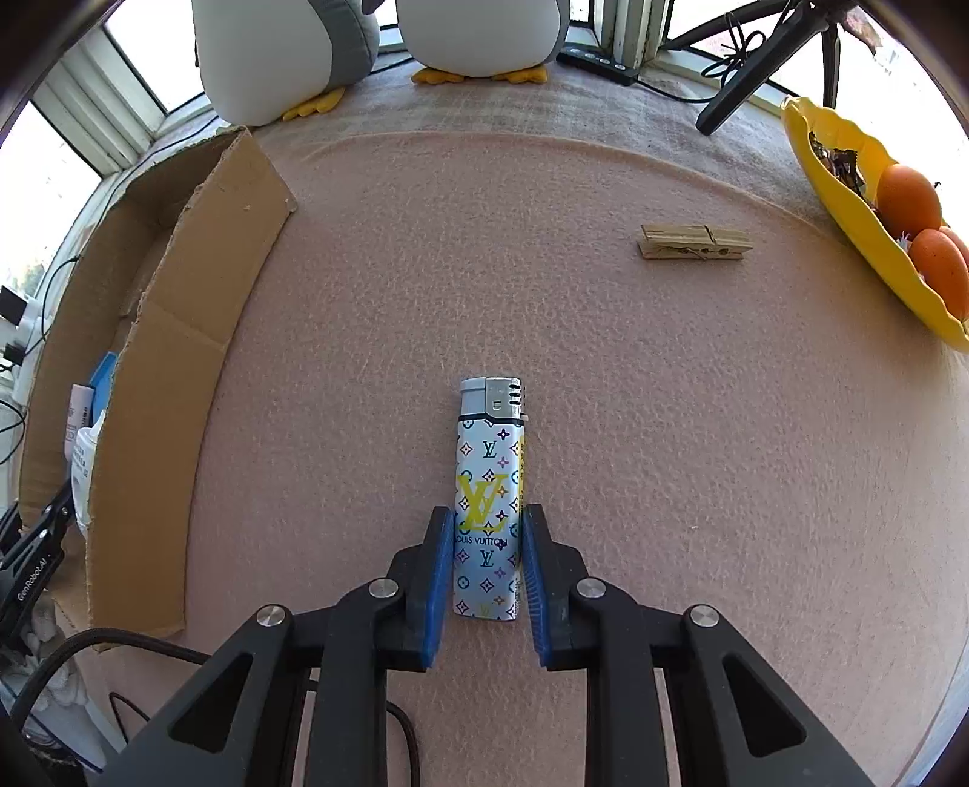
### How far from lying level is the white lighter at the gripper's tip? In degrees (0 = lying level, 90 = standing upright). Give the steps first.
Ends: lower x=480, y=620; upper x=494, y=376
Axis, upper to lower (right, down, forward): (-0.06, 0.96, -0.28)
Up: (-0.09, -0.29, -0.95)
Result: 1°

